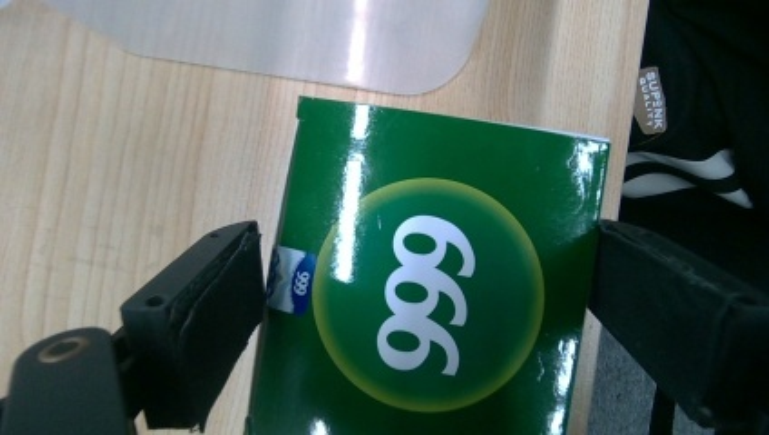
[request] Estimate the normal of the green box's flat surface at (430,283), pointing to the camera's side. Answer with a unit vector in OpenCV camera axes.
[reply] x=-0.07, y=-0.02, z=-1.00
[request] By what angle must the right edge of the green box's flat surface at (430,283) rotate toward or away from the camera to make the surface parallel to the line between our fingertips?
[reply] turn it away from the camera by 4°
